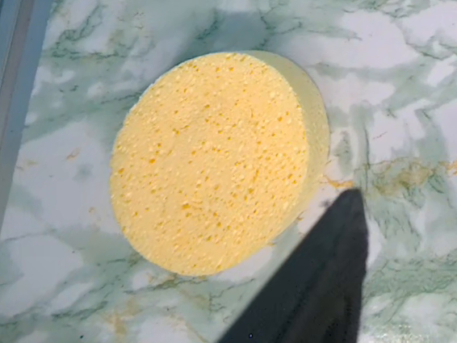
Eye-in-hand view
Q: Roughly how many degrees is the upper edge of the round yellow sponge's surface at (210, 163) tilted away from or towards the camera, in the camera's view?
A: 9 deg towards the camera
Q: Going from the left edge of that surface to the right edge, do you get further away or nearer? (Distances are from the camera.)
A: Nearer
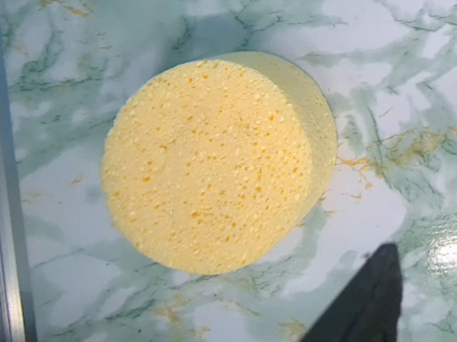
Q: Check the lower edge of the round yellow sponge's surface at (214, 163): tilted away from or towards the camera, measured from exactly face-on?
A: Away from the camera
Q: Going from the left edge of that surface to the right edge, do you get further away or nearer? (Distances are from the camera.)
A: Nearer
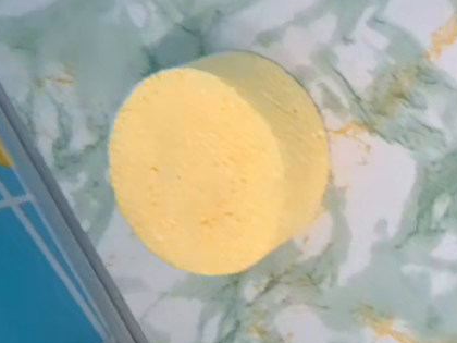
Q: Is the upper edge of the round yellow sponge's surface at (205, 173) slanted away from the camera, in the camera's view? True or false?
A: False
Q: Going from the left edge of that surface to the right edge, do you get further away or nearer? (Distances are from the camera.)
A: Nearer
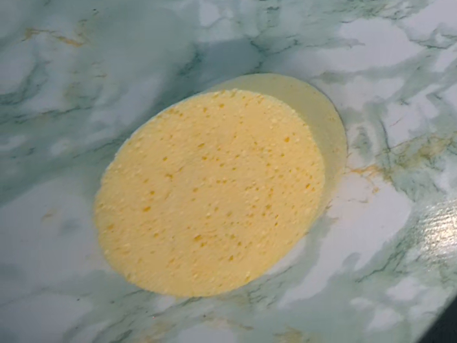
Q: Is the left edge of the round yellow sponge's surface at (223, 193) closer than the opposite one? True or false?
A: False
